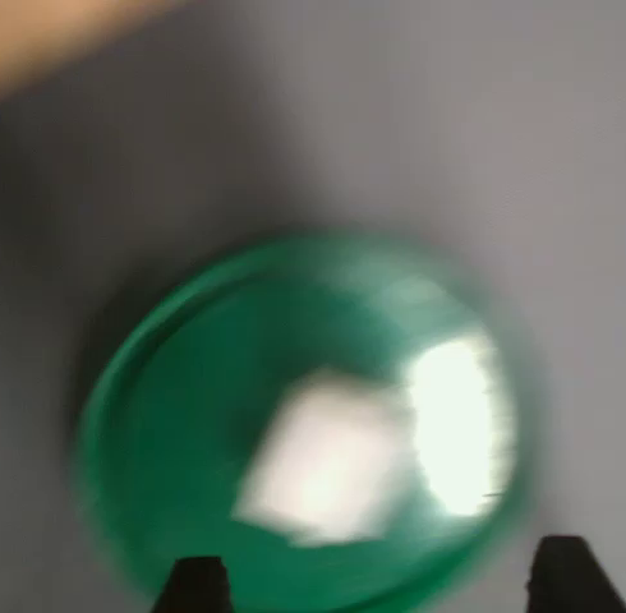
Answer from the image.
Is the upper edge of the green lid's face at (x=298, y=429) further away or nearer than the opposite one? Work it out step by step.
Normal (right, down, forward): (0.09, 0.30, -0.95)
Result: Nearer
